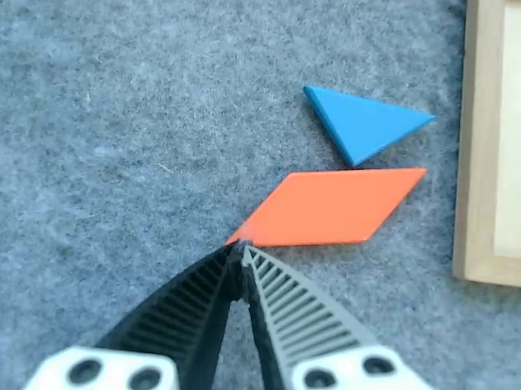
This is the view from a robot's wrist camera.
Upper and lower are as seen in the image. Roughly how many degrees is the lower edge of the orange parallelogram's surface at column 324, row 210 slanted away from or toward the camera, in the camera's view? Toward the camera by 3 degrees
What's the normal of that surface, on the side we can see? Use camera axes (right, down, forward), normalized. x=0.00, y=-0.09, z=-1.00
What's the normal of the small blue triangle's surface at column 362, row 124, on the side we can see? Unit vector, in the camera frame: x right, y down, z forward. x=-0.01, y=-0.04, z=-1.00
